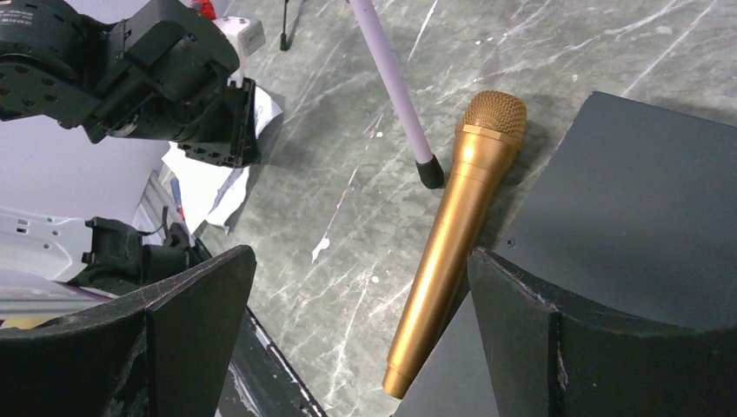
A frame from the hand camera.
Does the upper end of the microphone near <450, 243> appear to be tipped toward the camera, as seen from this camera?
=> Yes
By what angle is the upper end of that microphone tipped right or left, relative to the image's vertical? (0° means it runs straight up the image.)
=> Right by 20°
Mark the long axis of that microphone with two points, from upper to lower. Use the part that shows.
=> <506, 93> and <393, 396>
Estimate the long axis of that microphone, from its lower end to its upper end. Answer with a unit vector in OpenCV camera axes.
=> (0.32, -0.94, -0.13)
